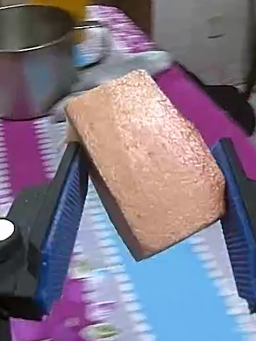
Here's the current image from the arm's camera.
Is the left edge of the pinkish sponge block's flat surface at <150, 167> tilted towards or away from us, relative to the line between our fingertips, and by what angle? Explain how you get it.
Normal (right, down, forward): x=-0.01, y=-0.36, z=-0.93
Line between the fingertips: x=1.00, y=0.01, z=-0.04
Result: towards us by 1°
